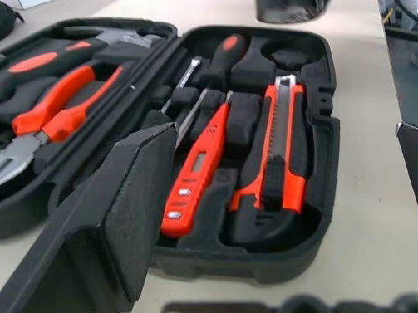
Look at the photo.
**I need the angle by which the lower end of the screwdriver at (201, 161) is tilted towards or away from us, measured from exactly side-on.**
44° towards

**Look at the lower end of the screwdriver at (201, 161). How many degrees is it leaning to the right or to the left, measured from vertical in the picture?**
24° left

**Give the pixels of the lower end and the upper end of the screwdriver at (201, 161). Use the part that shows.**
(168, 236) and (232, 92)

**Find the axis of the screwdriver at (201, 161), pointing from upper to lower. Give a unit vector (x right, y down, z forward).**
[-0.28, 0.68, -0.68]

